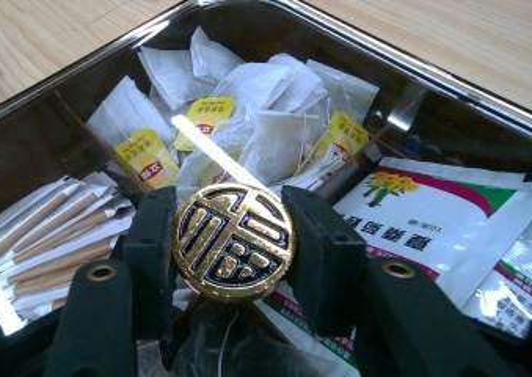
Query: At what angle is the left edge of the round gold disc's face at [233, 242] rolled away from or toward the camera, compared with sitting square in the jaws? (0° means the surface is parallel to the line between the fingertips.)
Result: 5 degrees away
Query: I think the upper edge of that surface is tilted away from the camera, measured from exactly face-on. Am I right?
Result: Yes
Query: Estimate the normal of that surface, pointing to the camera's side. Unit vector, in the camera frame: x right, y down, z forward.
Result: [0.09, -0.48, -0.87]
